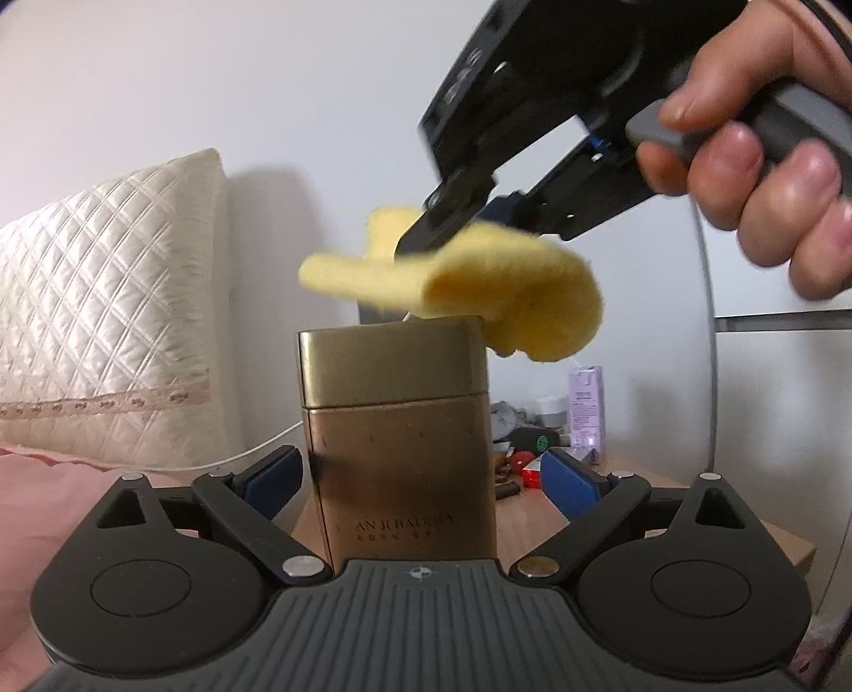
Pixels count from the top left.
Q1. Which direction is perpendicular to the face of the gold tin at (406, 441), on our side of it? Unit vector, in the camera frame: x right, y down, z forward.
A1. (-0.02, -0.07, -1.00)

